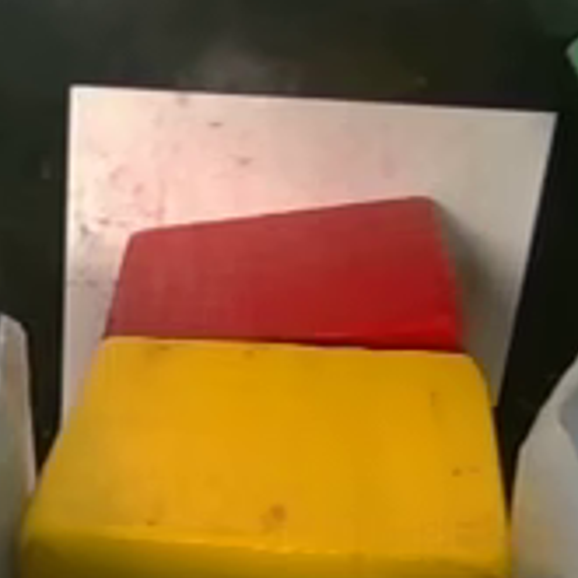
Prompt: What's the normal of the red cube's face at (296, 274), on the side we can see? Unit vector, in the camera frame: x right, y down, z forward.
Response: (-0.06, -0.93, -0.37)

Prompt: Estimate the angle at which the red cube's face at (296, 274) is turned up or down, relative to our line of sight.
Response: 69 degrees up

